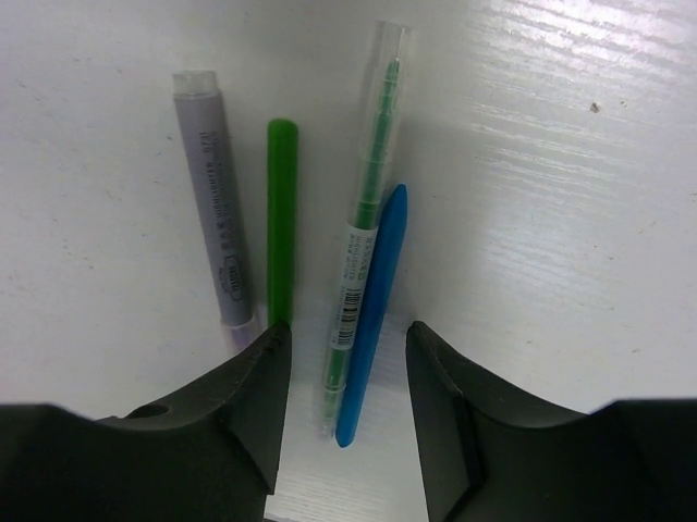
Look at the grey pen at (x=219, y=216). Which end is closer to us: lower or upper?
The upper end.
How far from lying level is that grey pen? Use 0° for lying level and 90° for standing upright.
2 deg.
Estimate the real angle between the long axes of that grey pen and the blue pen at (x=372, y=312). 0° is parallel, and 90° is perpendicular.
11 deg.
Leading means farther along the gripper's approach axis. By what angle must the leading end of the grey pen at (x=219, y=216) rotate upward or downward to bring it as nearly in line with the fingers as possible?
Turn it downward by 71 deg.
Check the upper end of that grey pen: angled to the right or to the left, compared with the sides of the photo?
To the left.
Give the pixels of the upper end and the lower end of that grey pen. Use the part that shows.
(x=189, y=70) and (x=246, y=348)
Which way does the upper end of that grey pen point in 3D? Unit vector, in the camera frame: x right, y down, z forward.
x=-0.05, y=-0.88, z=-0.48
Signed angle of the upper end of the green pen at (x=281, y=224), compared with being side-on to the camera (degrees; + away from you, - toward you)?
-29
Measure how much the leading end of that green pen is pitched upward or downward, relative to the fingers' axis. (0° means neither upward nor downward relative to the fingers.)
Upward by 74 deg.
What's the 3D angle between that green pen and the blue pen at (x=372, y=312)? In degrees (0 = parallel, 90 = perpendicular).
3 deg.
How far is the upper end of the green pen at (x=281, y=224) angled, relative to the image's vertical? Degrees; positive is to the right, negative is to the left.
1
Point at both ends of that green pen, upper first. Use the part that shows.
(x=282, y=119) and (x=280, y=325)
